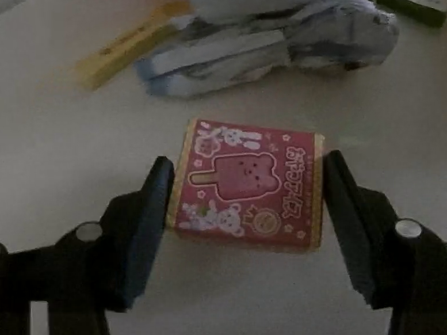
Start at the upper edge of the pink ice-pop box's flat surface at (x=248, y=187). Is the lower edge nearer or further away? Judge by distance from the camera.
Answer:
nearer
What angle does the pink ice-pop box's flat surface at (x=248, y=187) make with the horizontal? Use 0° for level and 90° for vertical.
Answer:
3 degrees
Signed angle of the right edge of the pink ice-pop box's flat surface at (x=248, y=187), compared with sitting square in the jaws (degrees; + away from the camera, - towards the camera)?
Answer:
1
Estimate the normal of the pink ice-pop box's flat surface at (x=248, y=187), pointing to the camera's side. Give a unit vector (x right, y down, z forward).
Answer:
(-0.02, -0.44, -0.90)
